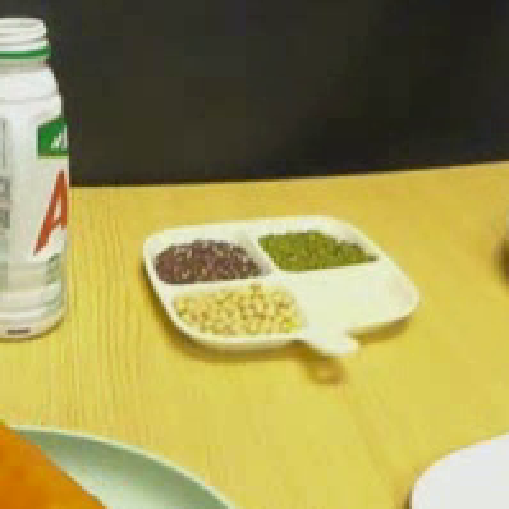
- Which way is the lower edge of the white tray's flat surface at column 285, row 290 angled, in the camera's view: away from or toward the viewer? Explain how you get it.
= Normal (right, down, forward): x=0.08, y=-0.88, z=-0.46
Result: Toward the viewer.
